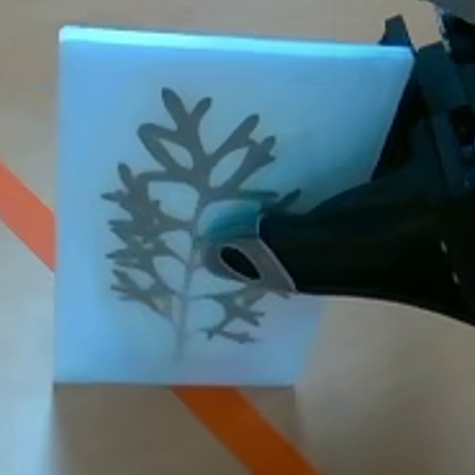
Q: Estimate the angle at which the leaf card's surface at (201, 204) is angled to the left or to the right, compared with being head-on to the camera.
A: 5 degrees to the right
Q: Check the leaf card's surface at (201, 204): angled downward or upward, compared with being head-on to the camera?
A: downward
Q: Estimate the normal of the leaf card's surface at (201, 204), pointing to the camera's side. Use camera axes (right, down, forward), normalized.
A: [0.09, 0.71, -0.70]
